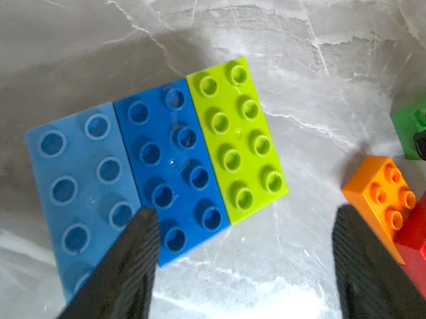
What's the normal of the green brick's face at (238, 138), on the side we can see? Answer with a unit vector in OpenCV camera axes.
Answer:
[0.30, 0.04, -0.95]
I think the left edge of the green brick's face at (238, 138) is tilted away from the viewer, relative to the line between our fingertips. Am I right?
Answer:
no
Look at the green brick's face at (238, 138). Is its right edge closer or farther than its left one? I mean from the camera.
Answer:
farther
